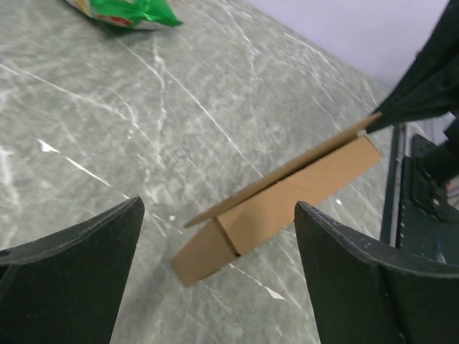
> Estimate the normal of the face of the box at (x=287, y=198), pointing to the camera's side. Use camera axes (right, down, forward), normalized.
[0.37, -0.44, -0.82]
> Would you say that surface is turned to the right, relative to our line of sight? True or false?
true
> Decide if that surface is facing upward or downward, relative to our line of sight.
up
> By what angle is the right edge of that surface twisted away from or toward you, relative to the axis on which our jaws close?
away by 21°
